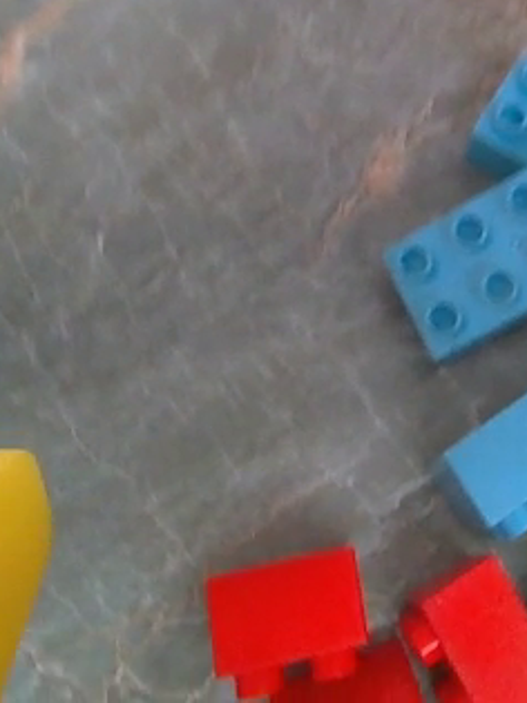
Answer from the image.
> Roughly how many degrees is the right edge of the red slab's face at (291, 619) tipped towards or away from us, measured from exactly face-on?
1° towards us
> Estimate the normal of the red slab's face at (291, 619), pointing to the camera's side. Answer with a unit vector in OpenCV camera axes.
(-0.05, -0.24, -0.97)
